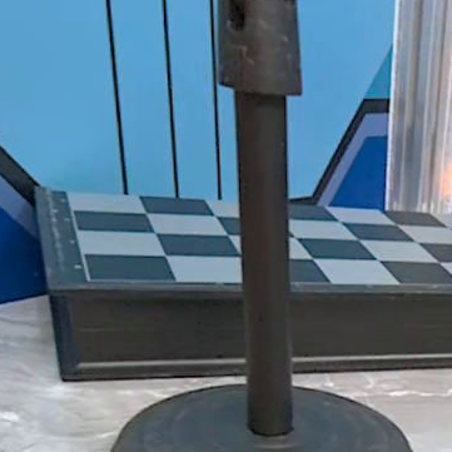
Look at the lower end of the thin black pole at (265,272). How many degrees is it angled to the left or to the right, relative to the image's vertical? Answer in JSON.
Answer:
{"direction": "right", "degrees": 2}
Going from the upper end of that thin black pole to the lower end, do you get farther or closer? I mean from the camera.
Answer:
Farther
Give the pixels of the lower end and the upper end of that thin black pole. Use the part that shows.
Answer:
(272,436) and (258,91)
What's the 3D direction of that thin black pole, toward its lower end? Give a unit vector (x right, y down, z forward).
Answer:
[0.00, 0.98, 0.22]
